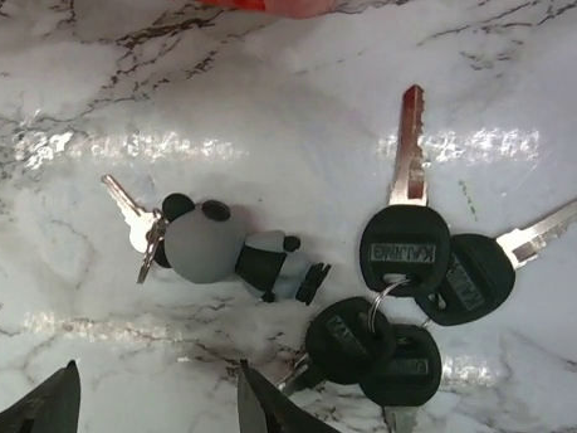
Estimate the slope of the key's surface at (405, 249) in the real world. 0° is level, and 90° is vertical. 16 degrees.
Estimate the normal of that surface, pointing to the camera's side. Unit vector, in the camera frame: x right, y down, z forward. x=-0.34, y=-0.02, z=-0.94
